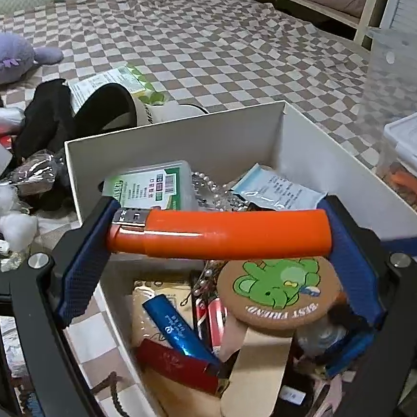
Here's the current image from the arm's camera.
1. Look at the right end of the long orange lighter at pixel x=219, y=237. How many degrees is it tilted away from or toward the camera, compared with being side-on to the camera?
0°.
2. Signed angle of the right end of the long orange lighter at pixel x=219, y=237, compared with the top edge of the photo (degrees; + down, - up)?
0
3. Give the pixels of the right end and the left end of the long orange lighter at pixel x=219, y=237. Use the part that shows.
x=332, y=232 and x=107, y=231
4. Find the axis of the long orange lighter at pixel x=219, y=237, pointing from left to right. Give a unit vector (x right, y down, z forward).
(1.00, 0.01, -0.05)
